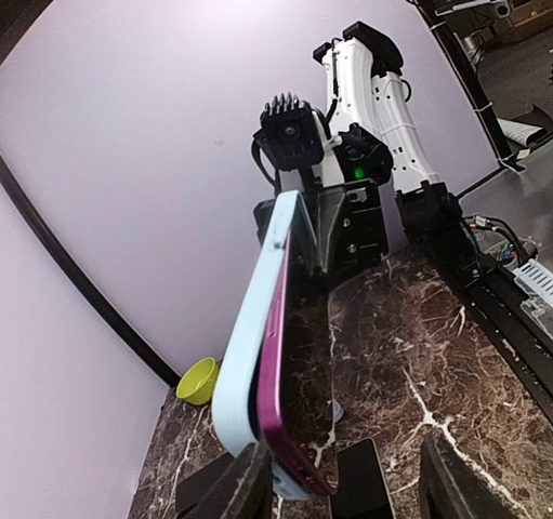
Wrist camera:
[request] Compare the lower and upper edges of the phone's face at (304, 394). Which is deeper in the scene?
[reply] the upper edge
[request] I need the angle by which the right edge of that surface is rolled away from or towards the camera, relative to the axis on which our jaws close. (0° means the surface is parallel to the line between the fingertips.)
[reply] away from the camera by 72 degrees
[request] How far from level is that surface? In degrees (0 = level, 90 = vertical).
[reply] 77 degrees
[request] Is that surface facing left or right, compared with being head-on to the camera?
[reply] right
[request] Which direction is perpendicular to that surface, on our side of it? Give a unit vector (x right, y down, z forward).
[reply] x=0.91, y=-0.30, z=-0.28
